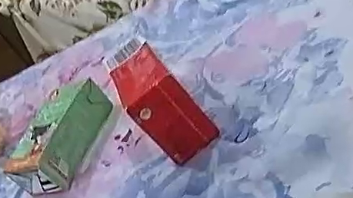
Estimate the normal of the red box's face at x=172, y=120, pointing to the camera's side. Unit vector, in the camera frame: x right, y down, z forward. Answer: x=0.26, y=0.35, z=-0.90
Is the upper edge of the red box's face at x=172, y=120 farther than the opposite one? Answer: No
